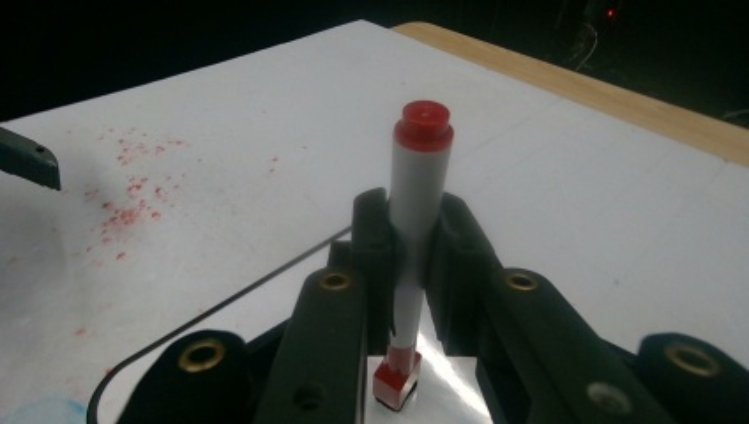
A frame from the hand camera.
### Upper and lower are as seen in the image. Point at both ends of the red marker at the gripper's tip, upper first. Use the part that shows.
(425, 101) and (398, 409)

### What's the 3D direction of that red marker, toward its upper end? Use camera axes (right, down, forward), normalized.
x=0.01, y=-0.83, z=-0.56

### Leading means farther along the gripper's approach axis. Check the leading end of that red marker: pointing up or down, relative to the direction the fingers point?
Down.

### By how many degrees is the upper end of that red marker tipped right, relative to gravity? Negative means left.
1

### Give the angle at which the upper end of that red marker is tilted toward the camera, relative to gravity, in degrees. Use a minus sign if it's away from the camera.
-10

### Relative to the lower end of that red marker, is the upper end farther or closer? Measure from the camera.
Closer.

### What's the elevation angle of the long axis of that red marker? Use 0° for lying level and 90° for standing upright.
80°.

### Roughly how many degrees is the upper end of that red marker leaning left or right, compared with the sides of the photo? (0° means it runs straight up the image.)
Right by 5°.

